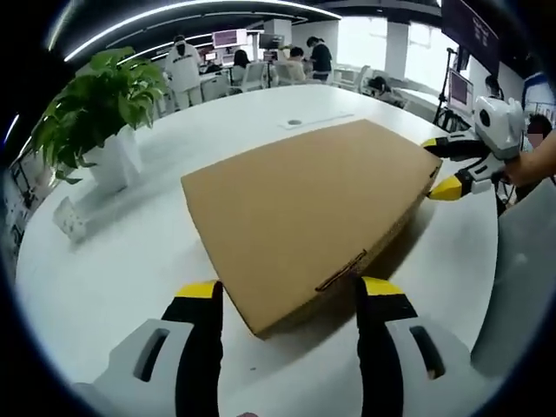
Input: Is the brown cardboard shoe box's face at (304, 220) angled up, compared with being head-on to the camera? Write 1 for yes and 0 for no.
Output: 1
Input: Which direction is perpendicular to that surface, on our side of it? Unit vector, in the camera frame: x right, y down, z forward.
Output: x=-0.04, y=-0.68, z=-0.74
